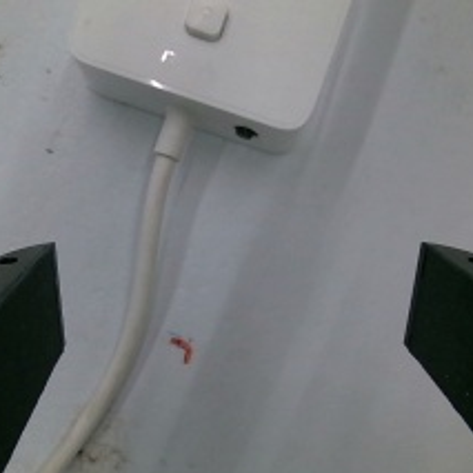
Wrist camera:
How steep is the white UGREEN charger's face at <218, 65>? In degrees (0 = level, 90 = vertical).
1 degree
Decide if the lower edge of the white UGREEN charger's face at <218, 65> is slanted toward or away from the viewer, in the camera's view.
toward the viewer
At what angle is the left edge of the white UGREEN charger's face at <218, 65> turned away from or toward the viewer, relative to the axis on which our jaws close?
away from the viewer by 2 degrees
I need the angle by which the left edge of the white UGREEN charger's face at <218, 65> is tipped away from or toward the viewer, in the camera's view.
toward the viewer by 1 degree
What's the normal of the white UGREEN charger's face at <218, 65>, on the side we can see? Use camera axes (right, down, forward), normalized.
(0.05, -0.09, -0.99)
